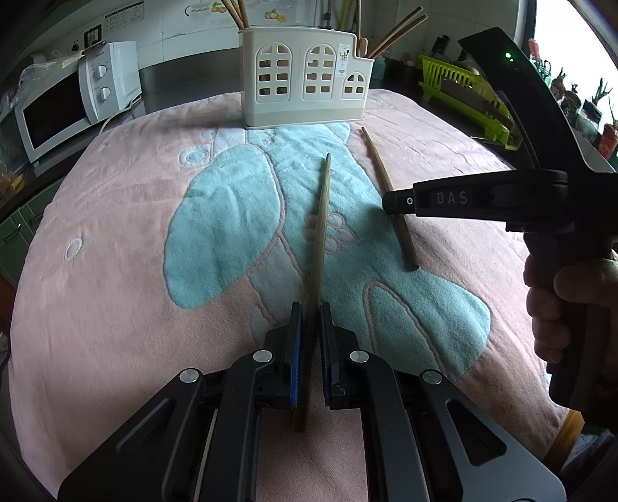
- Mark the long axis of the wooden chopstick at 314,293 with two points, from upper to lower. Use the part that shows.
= 328,153 and 298,432
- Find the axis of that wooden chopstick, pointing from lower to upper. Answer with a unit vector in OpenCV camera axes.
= [0.11, -0.77, 0.62]
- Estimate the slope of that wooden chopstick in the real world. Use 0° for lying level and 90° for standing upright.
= 1°
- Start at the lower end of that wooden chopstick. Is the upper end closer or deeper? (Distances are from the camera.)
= deeper
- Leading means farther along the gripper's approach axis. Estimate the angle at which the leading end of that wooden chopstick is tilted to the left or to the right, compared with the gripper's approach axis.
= to the right by 7°
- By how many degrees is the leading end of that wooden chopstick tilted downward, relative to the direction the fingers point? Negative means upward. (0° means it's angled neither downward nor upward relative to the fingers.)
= -36
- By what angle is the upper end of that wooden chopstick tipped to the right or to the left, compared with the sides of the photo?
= to the right by 6°
